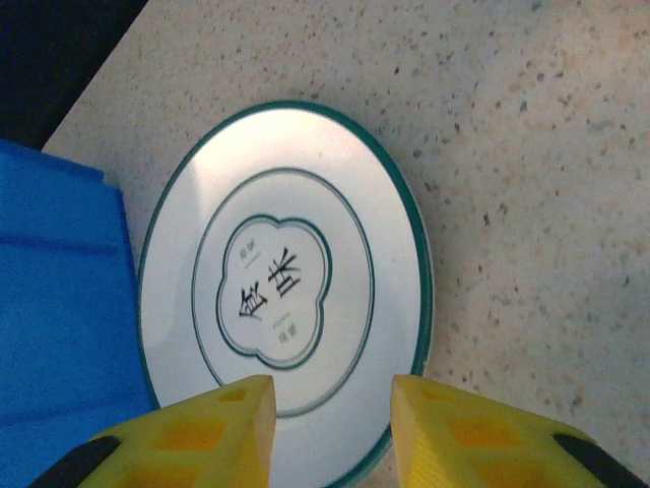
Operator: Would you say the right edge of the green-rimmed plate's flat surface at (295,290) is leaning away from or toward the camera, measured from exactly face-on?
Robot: Toward.
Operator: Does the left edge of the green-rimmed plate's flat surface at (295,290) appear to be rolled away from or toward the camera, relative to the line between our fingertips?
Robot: Away.
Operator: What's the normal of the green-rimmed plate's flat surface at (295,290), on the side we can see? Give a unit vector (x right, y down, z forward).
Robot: [-0.58, -0.04, -0.81]
